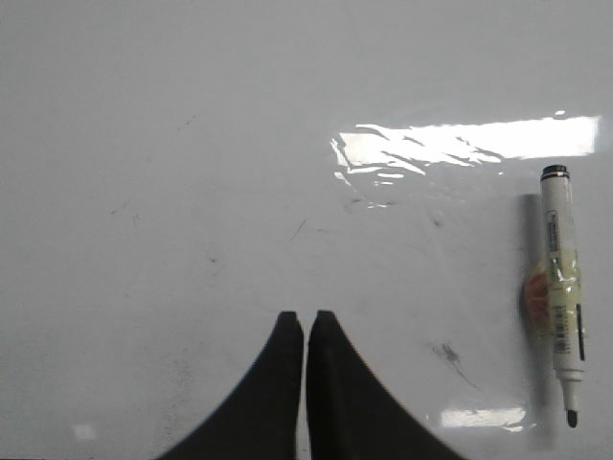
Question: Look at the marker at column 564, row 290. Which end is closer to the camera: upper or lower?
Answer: Lower

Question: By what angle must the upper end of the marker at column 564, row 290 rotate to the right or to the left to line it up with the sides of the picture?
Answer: Turn it 4 degrees right

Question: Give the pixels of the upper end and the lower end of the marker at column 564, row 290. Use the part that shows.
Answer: column 554, row 165 and column 573, row 427

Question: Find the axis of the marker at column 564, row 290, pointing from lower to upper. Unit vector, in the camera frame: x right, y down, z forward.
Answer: x=0.12, y=-0.94, z=0.32

